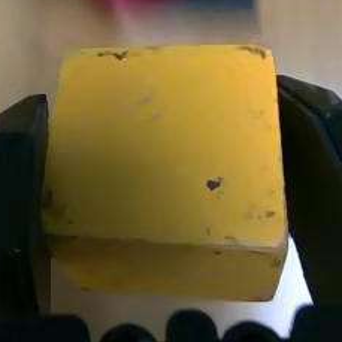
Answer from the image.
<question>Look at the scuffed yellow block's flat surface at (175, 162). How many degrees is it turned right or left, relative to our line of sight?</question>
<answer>left by 2 deg</answer>
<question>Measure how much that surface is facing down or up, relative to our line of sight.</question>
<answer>up by 23 deg</answer>
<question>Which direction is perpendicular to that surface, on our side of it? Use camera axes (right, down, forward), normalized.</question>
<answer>[-0.04, -0.37, -0.93]</answer>
